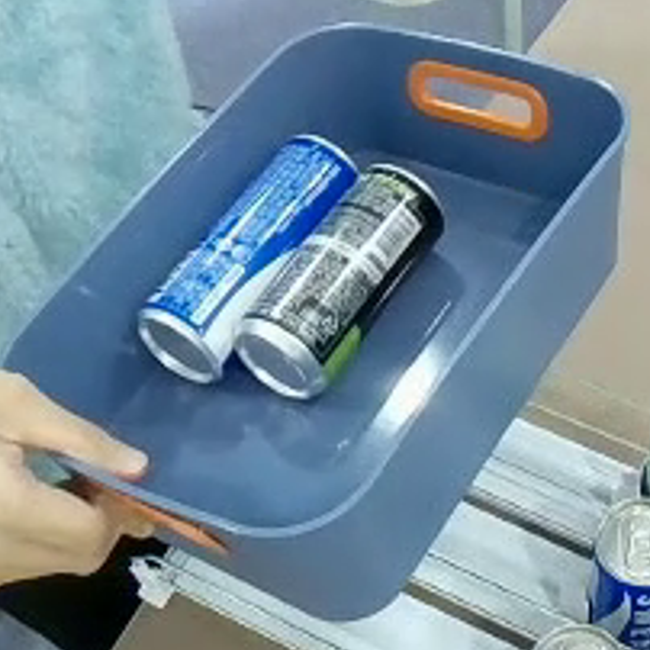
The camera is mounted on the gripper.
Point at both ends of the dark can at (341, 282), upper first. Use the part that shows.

(419, 181) and (265, 385)

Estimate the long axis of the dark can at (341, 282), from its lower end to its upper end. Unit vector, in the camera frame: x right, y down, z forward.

(0.55, -0.75, 0.36)

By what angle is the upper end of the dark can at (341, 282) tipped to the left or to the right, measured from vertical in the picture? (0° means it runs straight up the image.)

37° to the right.

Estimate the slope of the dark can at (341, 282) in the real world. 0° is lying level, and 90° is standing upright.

4°.

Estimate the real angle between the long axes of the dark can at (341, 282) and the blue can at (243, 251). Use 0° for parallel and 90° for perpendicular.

2°.

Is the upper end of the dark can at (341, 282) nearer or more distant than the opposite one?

More distant.

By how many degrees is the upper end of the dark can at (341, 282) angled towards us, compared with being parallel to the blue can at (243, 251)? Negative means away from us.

2

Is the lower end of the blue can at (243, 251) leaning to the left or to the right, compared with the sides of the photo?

To the left.

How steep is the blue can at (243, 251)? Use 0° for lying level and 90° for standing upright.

2°.

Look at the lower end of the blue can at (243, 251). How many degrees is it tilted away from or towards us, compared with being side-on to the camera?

24° towards us.

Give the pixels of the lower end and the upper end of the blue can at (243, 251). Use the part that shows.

(159, 362) and (329, 143)

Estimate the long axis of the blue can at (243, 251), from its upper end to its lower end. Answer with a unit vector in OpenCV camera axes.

(-0.53, 0.75, -0.39)

